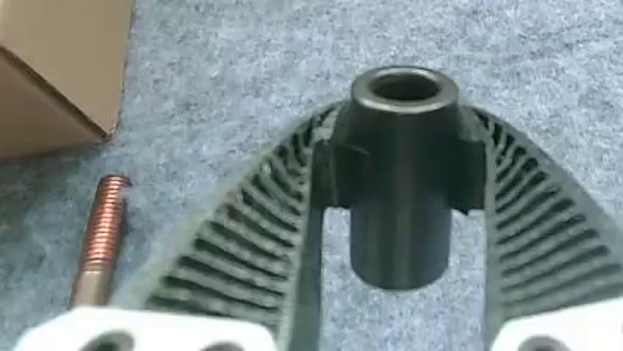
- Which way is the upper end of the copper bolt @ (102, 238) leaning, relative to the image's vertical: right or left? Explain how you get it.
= Ends: upper (116, 175); lower (89, 306)
Result: Right.
